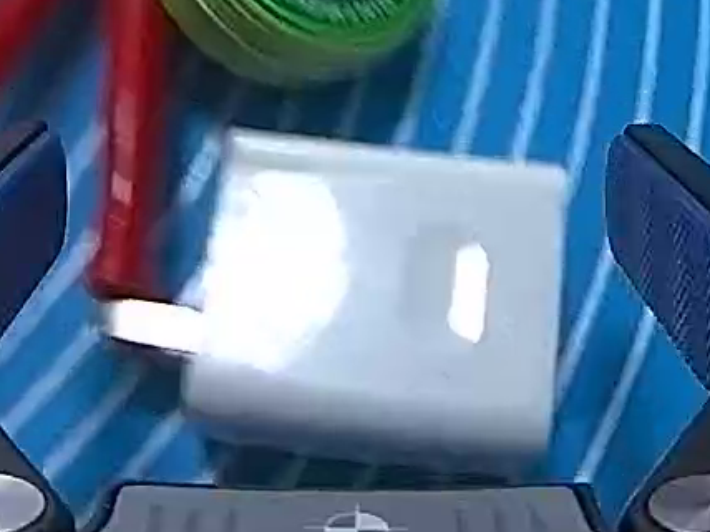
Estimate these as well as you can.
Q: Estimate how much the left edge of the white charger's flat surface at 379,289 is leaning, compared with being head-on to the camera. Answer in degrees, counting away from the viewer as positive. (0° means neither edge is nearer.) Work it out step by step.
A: Normal (right, down, forward): [0.00, -0.27, -0.96]
Result: -1
